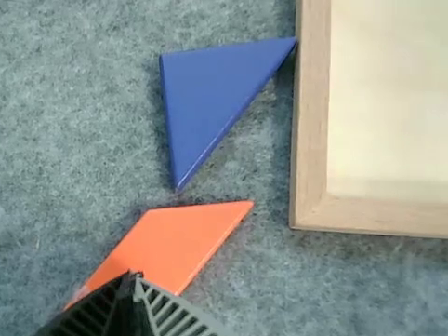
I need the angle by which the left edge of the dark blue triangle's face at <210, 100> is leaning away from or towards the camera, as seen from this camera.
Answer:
1 degree towards
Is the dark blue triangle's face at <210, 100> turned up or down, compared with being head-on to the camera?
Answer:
Up
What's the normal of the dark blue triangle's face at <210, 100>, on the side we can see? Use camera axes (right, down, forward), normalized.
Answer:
[0.06, -0.27, -0.96]
